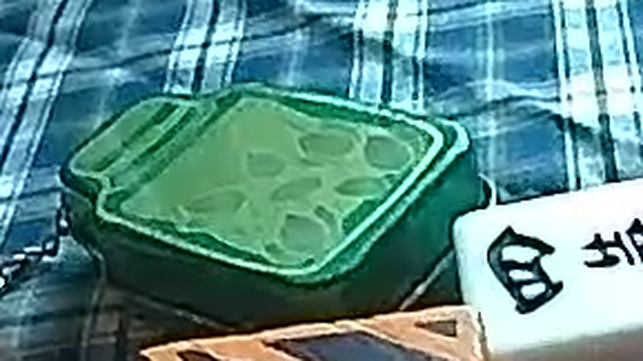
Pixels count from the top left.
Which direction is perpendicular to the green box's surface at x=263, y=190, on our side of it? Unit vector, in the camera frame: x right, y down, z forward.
x=-0.26, y=-0.77, z=-0.58
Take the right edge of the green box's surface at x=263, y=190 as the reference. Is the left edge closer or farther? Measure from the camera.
farther
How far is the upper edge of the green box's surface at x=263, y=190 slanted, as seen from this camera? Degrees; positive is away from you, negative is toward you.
53
